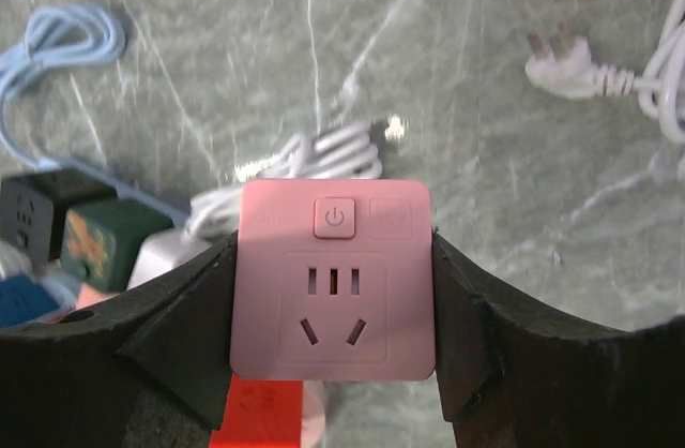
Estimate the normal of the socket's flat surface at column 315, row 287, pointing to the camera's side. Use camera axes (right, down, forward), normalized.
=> x=-0.04, y=-0.19, z=-0.98
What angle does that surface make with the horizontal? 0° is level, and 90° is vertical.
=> 31 deg.
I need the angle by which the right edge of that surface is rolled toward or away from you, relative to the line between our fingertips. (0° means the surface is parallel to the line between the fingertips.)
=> 0 deg.
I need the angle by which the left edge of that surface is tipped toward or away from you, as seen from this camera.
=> 6 deg away.
